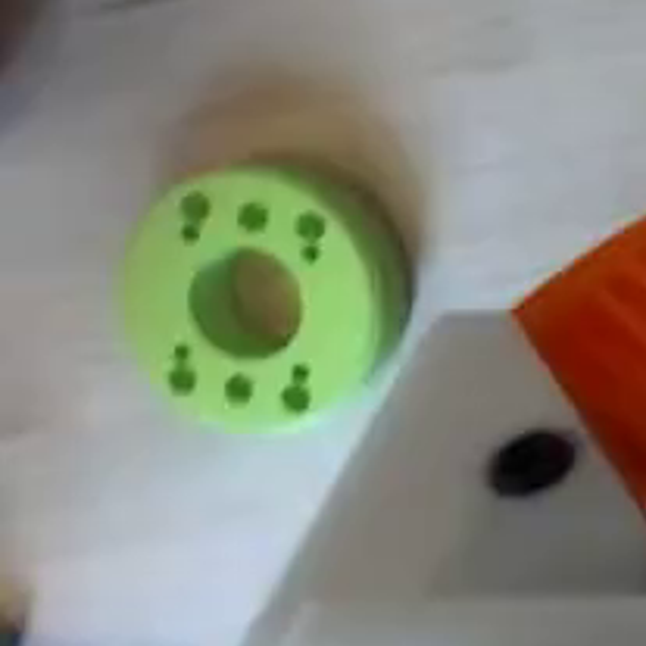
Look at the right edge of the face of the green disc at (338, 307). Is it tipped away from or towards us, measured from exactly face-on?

Towards.

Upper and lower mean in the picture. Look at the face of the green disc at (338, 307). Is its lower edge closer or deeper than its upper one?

Deeper.

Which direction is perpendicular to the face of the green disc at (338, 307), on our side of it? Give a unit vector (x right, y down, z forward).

[-0.52, 0.14, -0.84]

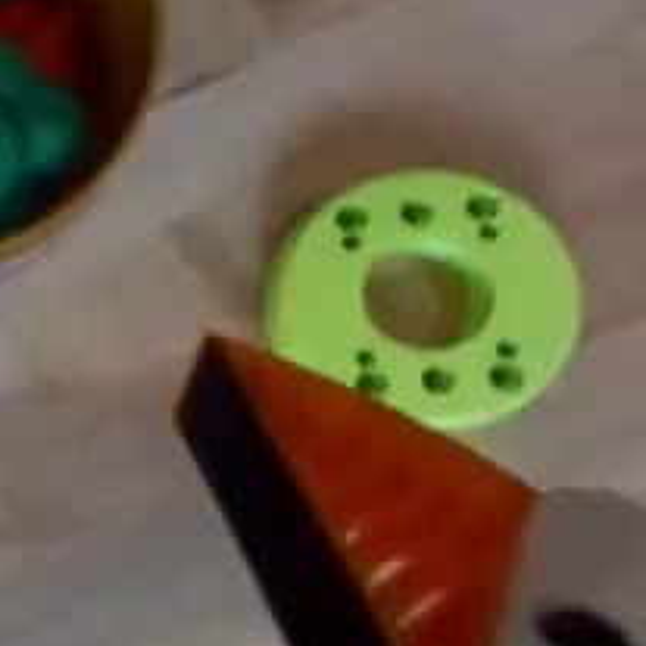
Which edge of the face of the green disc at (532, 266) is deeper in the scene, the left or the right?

Right.

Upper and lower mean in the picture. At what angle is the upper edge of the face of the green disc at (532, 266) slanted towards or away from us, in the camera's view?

18° away.

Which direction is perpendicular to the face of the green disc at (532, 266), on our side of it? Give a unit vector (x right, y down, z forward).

[0.26, -0.25, -0.93]

